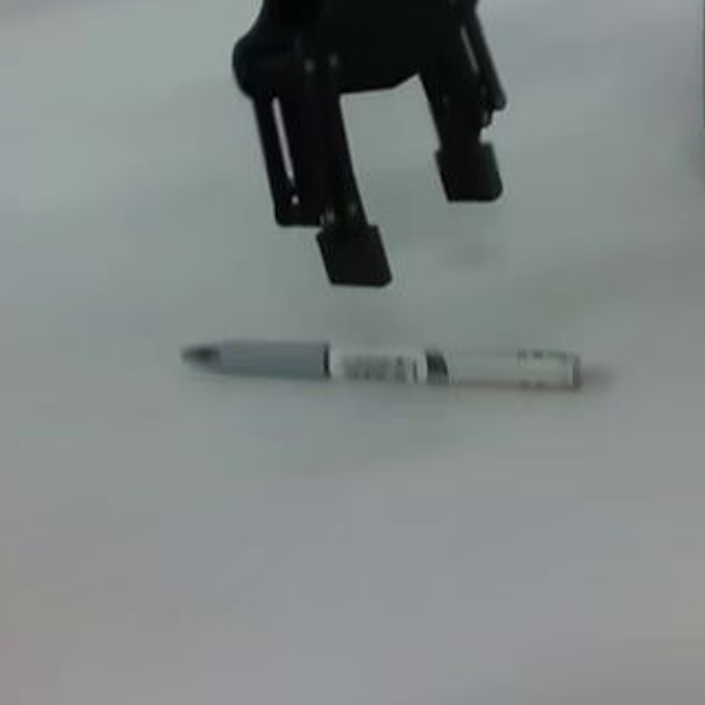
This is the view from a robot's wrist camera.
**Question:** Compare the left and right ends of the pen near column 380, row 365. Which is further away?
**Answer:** the left end

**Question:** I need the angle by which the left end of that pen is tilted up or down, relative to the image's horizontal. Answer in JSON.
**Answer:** {"direction": "up", "degrees": 3}

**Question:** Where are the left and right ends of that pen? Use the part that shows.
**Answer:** column 181, row 355 and column 582, row 376

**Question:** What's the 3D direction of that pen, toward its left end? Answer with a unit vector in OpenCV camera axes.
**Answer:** x=-0.97, y=-0.05, z=0.24

